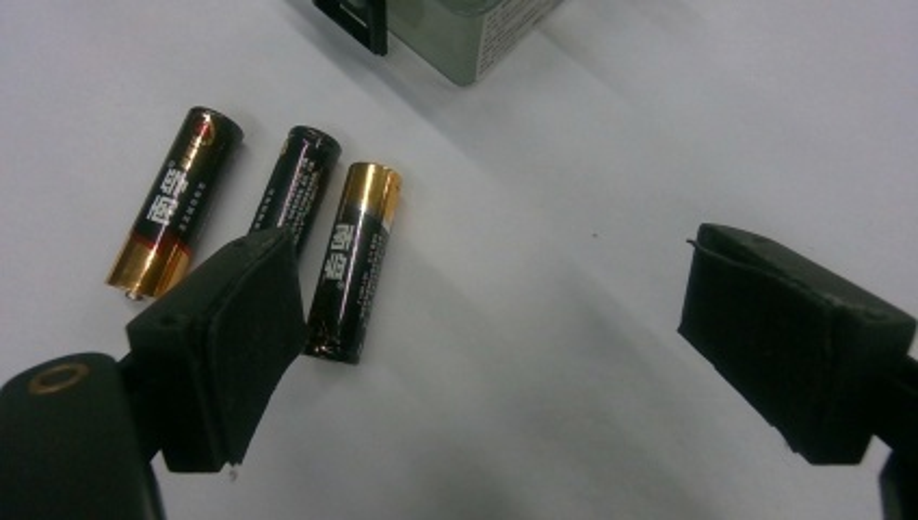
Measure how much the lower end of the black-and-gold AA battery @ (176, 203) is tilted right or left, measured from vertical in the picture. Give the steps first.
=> Ends: lower (135, 299); upper (216, 112)
Result: 23 degrees left.
